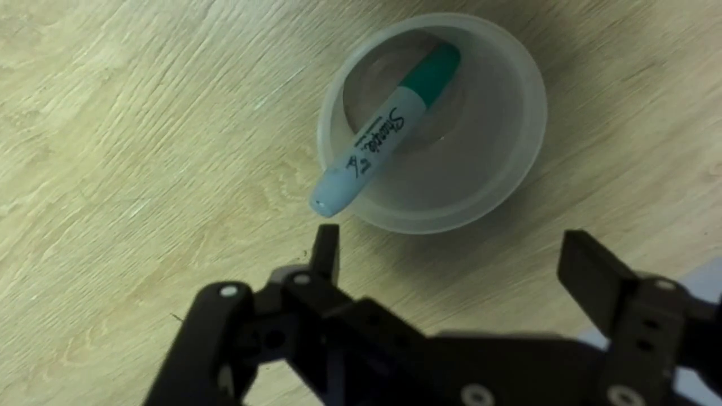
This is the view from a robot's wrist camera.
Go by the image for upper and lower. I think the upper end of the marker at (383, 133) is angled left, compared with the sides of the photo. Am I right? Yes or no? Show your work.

Ends: upper (452, 44); lower (320, 215)
Result: No

